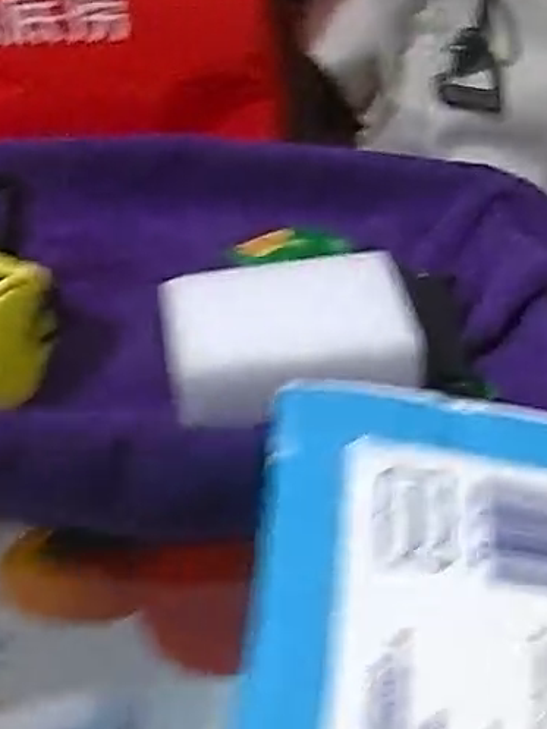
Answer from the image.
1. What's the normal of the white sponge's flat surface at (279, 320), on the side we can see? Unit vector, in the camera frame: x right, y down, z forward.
x=-0.10, y=-0.67, z=-0.74
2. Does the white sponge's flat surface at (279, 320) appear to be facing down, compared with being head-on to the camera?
no
